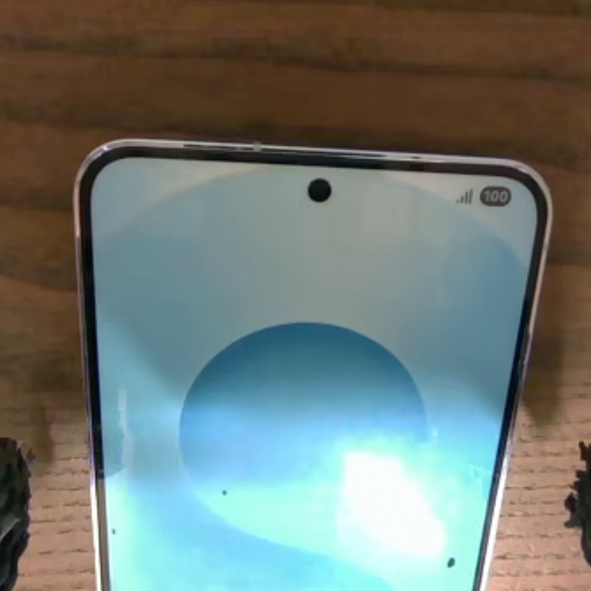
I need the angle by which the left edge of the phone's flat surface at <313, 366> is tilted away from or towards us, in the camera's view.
Towards us by 4°
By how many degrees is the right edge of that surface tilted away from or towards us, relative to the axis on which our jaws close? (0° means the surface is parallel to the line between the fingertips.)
Away from us by 3°
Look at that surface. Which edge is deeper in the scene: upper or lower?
The lower edge
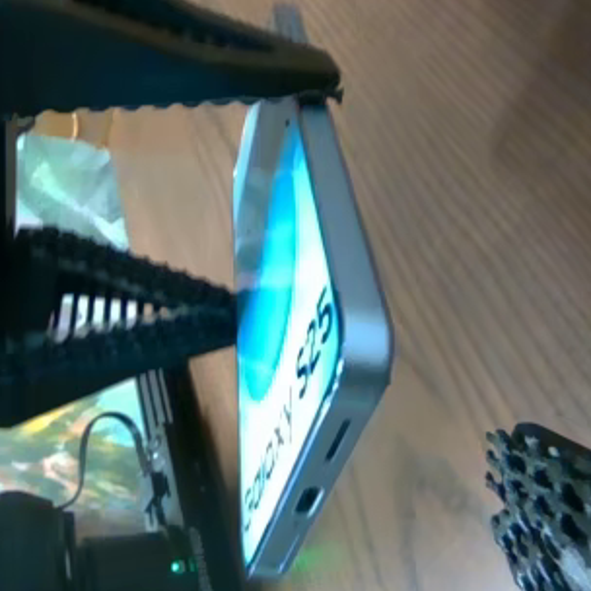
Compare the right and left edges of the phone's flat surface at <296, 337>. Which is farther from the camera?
The left edge
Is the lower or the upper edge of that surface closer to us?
The lower edge
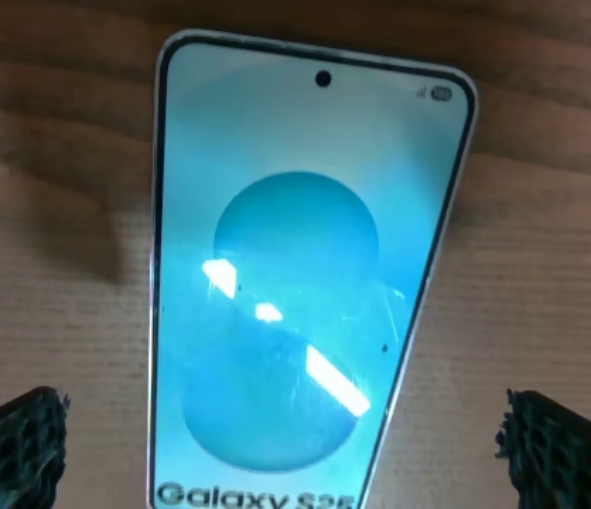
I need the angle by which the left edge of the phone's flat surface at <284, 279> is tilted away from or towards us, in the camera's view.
Towards us by 2°
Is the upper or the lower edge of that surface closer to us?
The upper edge
